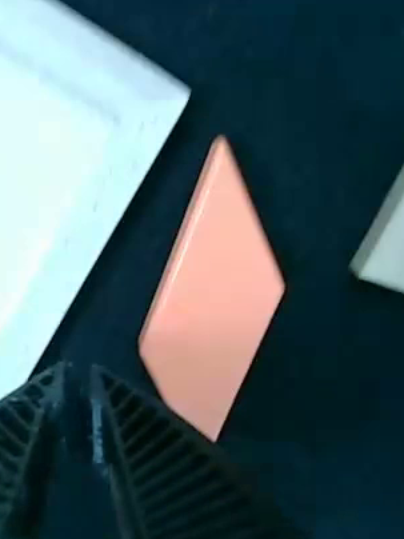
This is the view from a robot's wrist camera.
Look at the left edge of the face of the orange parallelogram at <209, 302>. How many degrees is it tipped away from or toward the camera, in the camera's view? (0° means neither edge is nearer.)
Toward the camera by 10 degrees.
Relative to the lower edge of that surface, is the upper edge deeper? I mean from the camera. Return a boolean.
False
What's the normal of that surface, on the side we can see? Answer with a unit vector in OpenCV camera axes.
x=0.15, y=0.28, z=-0.95
